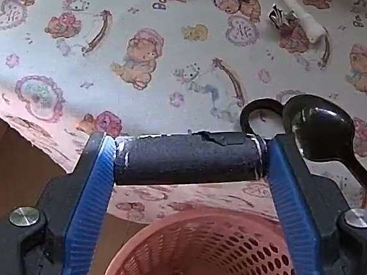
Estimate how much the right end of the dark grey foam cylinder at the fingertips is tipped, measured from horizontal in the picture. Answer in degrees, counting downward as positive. -4
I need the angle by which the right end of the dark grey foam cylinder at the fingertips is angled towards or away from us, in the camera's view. towards by 1°
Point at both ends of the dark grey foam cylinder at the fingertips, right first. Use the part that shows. (268, 153) and (113, 163)
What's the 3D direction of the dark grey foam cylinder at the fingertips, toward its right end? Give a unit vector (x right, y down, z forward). [1.00, -0.06, -0.03]
